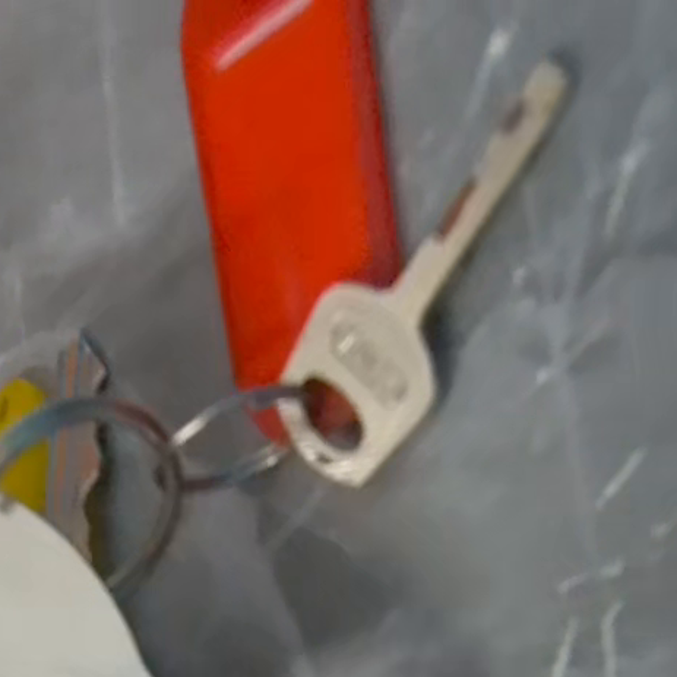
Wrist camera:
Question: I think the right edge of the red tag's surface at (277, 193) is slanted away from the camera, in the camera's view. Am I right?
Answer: no

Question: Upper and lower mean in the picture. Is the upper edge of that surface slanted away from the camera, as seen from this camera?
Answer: yes

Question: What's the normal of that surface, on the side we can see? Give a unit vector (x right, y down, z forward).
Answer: [-0.61, -0.19, -0.77]

